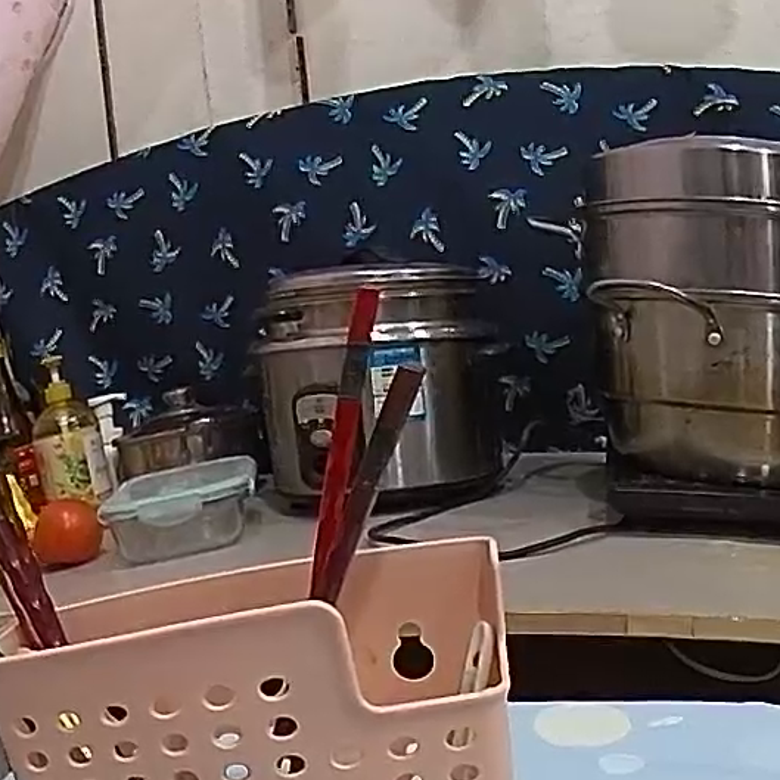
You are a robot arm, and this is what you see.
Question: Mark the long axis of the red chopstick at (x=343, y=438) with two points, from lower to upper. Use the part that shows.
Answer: (x=318, y=593) and (x=371, y=286)

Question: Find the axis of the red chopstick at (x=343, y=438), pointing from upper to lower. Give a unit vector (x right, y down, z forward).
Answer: x=-0.16, y=0.99, z=-0.05

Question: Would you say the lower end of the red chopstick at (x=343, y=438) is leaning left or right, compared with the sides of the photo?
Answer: Left.

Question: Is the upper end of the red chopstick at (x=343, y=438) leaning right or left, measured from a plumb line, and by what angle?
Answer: 17 degrees right.

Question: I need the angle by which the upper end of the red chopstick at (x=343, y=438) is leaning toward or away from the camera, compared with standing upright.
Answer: 5 degrees away.

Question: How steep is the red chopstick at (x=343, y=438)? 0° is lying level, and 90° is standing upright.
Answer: 72 degrees.

